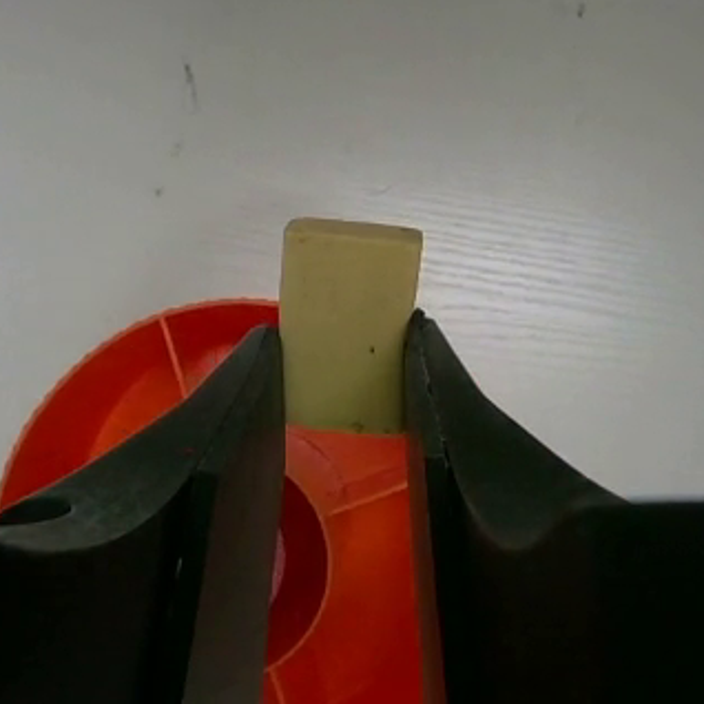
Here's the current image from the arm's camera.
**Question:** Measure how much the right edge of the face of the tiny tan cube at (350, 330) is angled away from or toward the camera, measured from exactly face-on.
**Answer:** 0 degrees

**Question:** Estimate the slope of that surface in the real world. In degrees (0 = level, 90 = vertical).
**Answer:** 15 degrees

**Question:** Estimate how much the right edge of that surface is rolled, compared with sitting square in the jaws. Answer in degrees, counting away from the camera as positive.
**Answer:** 2

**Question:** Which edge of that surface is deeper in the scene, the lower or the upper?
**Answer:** lower

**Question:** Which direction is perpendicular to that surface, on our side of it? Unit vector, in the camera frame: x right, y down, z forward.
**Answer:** x=-0.01, y=0.22, z=-0.98

